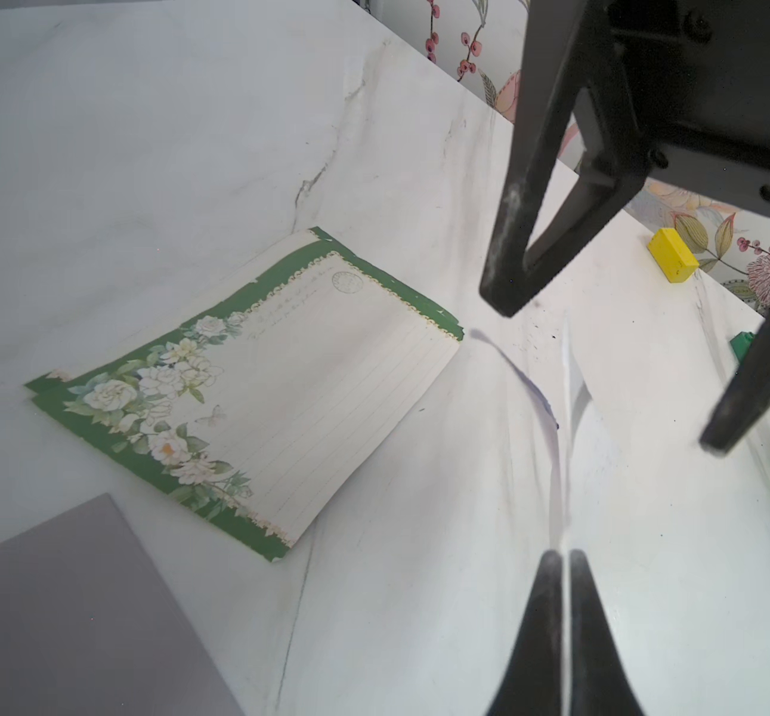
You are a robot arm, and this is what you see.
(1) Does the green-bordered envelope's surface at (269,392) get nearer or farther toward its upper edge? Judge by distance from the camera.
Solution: Farther.
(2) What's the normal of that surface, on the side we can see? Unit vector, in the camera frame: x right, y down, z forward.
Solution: x=0.11, y=-0.55, z=-0.83
